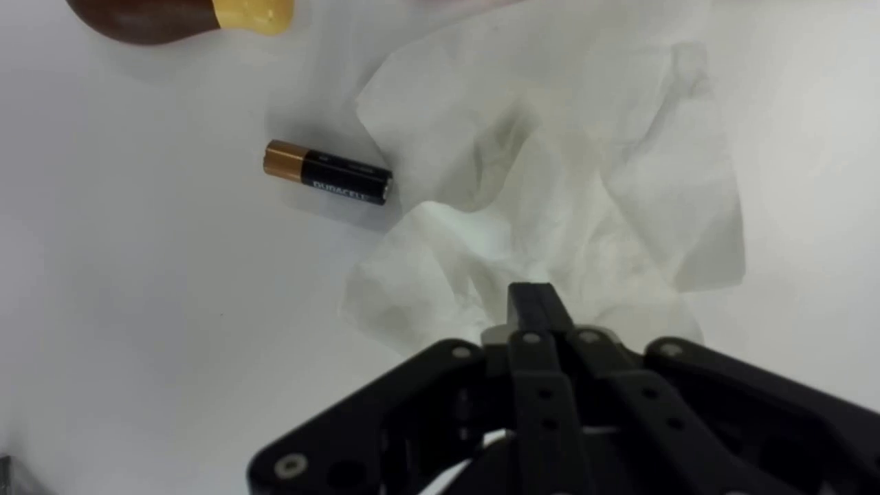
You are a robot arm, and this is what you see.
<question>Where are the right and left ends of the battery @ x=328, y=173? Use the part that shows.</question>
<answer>x=389, y=191 and x=263, y=153</answer>
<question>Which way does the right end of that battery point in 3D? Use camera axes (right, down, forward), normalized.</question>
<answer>x=0.96, y=0.29, z=-0.01</answer>
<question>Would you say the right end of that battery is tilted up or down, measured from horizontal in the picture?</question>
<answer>down</answer>
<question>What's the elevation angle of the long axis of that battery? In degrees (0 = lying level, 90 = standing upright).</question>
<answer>2°</answer>
